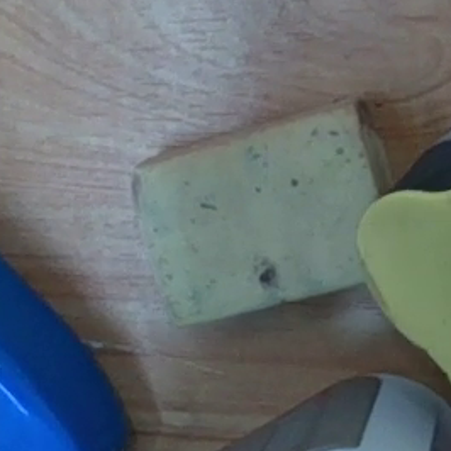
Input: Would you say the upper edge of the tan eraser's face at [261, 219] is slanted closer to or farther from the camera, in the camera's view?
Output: Closer to the camera
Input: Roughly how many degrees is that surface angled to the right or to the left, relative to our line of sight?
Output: 14 deg to the left
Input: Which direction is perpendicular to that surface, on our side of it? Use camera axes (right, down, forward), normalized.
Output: [-0.27, 0.22, -0.94]
